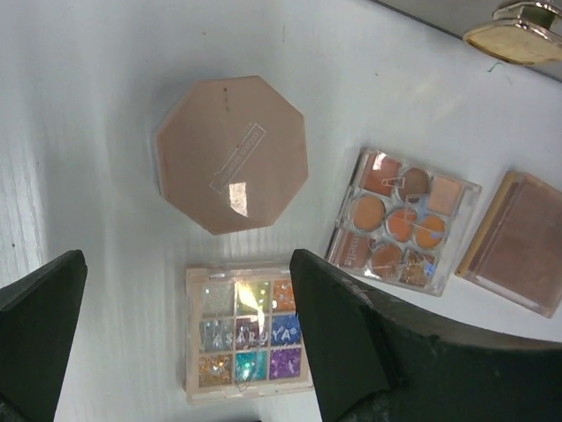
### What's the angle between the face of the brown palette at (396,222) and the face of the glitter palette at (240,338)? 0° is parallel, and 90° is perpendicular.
2°

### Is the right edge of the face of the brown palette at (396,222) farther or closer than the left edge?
farther

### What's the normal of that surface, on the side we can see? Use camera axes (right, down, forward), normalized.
x=0.40, y=0.14, z=-0.91

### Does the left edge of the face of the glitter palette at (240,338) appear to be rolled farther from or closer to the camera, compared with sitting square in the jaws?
closer to the camera

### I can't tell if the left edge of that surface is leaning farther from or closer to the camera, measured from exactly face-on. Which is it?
closer to the camera

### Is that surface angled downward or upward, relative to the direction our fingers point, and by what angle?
43° upward

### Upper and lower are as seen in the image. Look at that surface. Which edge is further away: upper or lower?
the lower edge

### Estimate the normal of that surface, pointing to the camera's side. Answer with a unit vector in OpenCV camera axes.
x=0.37, y=0.13, z=-0.92

